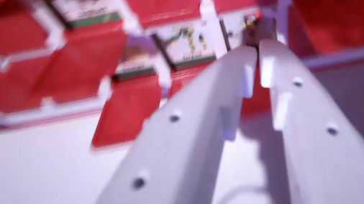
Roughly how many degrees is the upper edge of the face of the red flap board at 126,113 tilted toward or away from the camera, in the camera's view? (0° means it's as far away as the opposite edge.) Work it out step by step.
Normal (right, down, forward): [-0.24, -0.59, -0.77]
Result: Away by 38°
